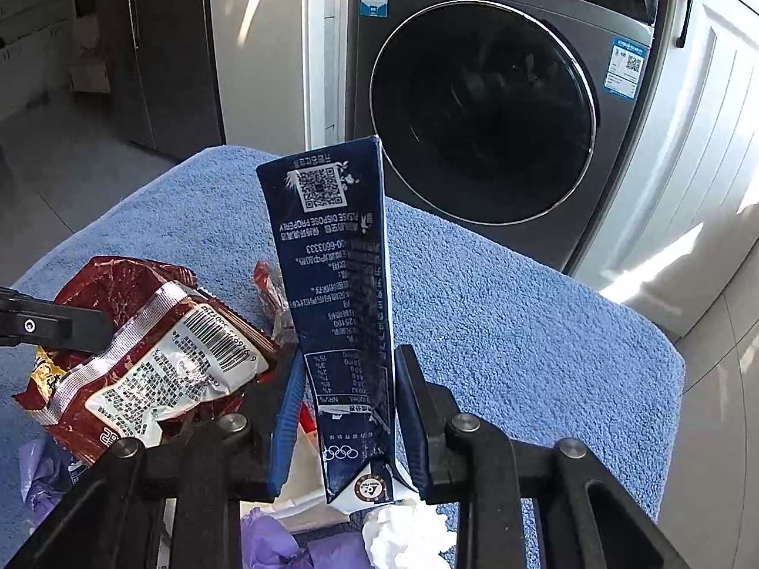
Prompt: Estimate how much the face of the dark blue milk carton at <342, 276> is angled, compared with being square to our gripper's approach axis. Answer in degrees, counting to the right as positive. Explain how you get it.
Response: Normal (right, down, forward): (-0.12, 0.30, -0.95)
Fingers: (-0.09, -0.31, 0.95)
Result: -12

